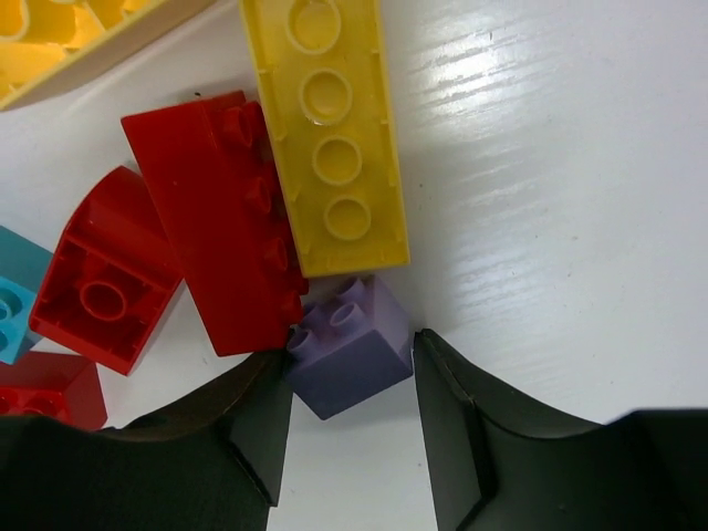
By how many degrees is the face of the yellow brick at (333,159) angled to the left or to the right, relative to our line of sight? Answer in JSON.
{"direction": "left", "degrees": 4}
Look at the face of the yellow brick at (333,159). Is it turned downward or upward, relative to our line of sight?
down
